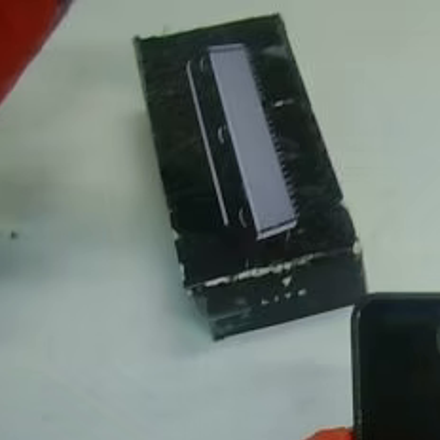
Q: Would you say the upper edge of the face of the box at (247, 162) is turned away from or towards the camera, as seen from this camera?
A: away from the camera
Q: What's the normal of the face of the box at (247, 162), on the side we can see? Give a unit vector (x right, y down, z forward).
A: x=-0.25, y=-0.67, z=-0.69
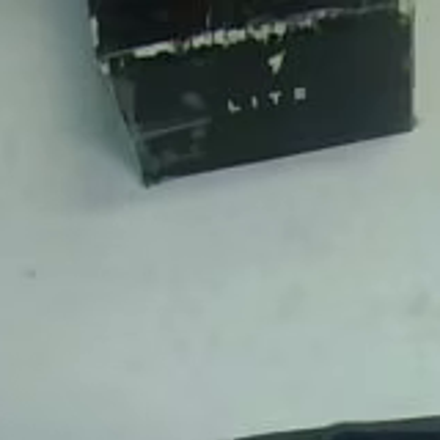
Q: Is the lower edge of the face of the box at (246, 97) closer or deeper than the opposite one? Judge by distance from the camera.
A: deeper
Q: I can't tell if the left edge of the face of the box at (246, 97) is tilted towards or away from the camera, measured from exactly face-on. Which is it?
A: towards the camera
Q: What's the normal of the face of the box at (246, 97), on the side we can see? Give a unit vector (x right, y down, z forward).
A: x=0.15, y=0.70, z=-0.70
